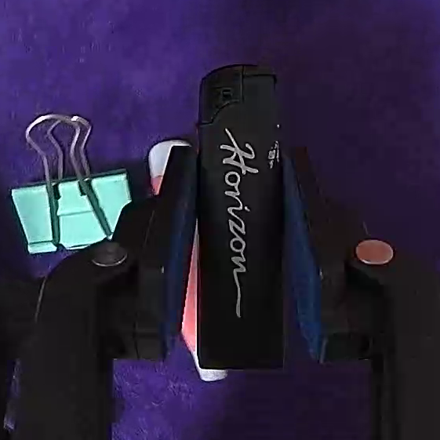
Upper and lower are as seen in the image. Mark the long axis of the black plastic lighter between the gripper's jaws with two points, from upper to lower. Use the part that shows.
(x=236, y=65) and (x=246, y=368)
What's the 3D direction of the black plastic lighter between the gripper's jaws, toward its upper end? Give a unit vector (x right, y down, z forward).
(-0.02, -0.99, 0.11)
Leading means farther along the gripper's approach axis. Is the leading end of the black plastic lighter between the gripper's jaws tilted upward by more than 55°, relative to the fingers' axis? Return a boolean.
False
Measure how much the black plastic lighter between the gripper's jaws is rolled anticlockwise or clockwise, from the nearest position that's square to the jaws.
2° anticlockwise.
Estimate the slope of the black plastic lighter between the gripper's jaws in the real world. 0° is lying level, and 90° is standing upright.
7°.
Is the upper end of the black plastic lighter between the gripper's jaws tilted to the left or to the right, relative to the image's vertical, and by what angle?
2° to the left.
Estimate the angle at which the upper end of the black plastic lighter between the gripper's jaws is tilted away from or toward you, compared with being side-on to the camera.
7° away from me.
